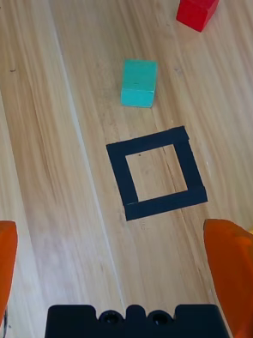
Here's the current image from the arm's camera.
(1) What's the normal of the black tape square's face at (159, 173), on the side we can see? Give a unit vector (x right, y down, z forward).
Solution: (0.03, -0.31, -0.95)
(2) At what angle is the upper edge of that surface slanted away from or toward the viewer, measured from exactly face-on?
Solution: away from the viewer by 17 degrees
